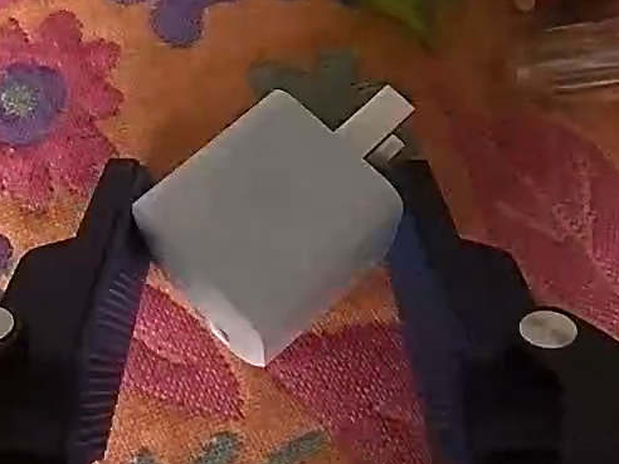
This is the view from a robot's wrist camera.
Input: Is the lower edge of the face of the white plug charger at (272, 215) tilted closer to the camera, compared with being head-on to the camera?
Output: yep
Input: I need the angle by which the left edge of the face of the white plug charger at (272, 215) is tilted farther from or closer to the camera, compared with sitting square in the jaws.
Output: farther by 1 deg
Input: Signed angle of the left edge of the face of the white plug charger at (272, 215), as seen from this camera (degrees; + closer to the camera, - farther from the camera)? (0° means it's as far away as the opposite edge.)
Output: 0
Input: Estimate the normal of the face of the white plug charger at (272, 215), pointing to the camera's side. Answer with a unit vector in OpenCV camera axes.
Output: x=0.05, y=-0.28, z=-0.96
